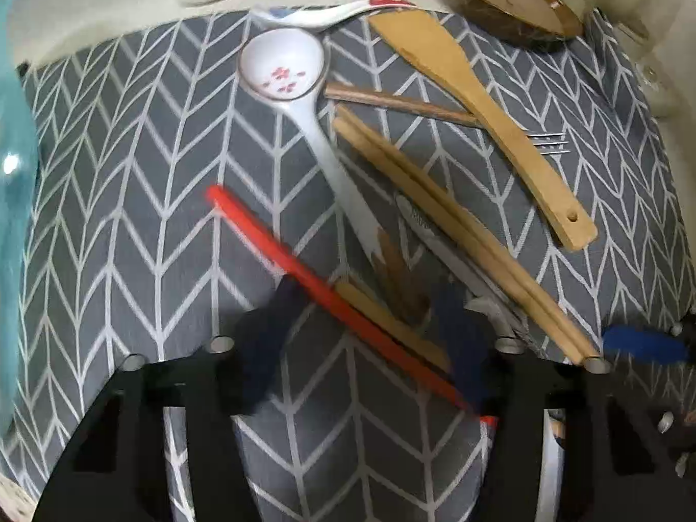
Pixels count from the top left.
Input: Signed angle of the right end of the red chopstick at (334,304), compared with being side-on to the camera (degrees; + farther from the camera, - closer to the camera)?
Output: -3
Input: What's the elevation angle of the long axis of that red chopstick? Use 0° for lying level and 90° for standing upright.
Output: 0°
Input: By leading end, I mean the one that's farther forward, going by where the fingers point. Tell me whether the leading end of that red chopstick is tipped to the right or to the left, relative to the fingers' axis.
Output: left
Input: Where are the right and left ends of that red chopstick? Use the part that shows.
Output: (469,406) and (211,186)
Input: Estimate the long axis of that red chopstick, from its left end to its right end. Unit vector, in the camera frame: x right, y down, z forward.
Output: x=0.76, y=0.65, z=-0.10
